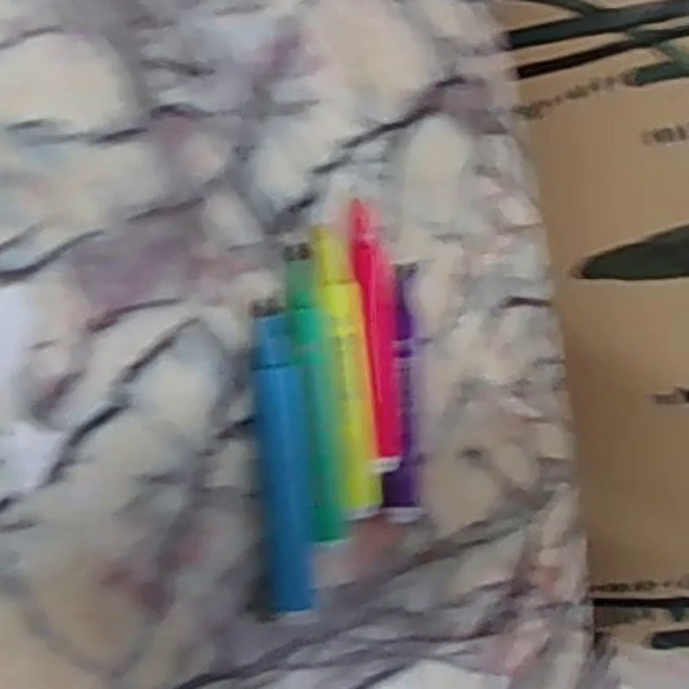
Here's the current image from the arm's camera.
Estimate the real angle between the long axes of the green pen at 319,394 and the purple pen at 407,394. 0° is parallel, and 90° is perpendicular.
16°
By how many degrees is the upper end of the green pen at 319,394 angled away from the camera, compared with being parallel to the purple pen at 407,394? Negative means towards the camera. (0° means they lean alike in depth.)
-13
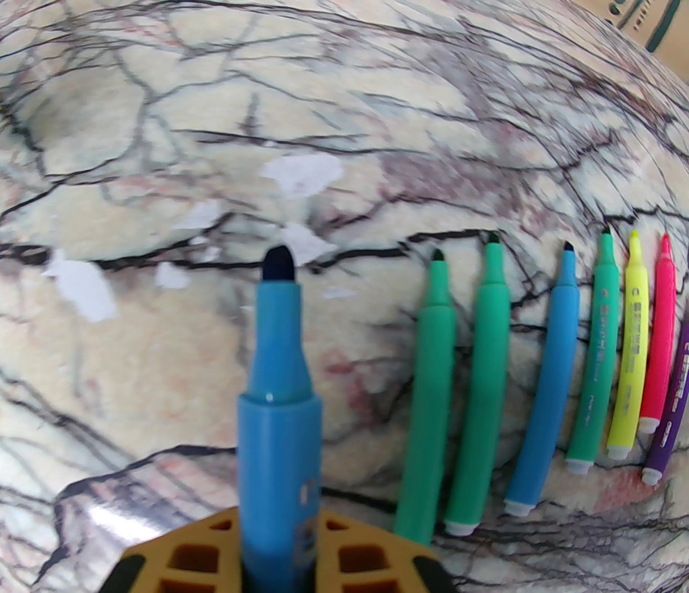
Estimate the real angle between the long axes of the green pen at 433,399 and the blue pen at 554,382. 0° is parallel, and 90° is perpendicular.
12°
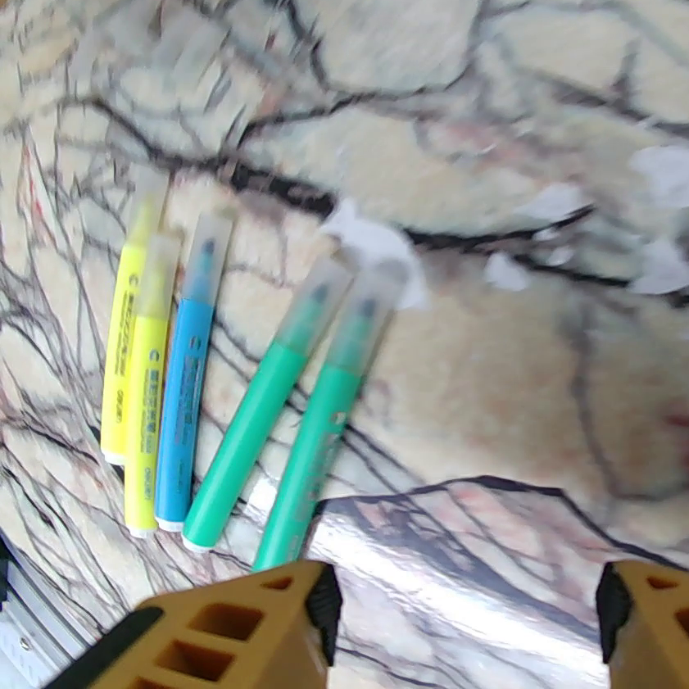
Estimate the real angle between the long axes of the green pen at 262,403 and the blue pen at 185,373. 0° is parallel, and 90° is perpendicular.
22°
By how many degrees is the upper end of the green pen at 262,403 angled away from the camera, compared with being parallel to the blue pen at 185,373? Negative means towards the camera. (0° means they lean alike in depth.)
-11
